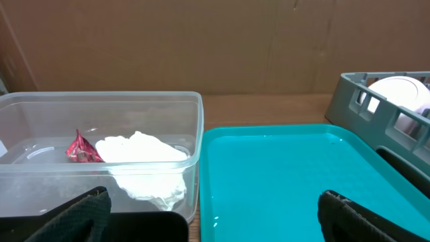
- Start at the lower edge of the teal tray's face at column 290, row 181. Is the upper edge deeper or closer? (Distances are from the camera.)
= Deeper.
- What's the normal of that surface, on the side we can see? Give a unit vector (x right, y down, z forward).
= x=0.01, y=-0.87, z=-0.50
